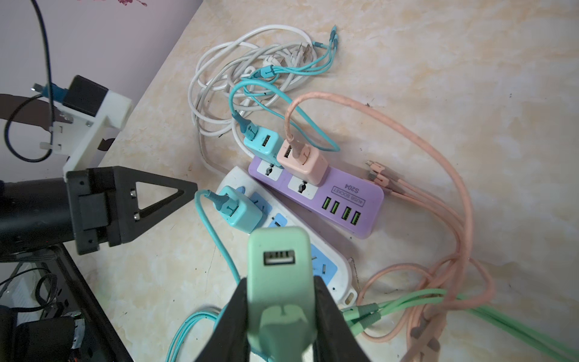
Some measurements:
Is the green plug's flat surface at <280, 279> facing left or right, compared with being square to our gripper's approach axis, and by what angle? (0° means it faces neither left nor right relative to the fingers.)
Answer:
1° right.
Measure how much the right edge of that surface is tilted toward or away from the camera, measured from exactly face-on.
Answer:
1° away.
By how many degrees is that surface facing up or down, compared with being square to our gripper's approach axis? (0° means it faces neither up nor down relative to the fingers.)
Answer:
43° up.
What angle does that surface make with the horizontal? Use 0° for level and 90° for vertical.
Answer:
25°.
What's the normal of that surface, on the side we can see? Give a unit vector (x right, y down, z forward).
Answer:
(0.06, -0.24, -0.97)
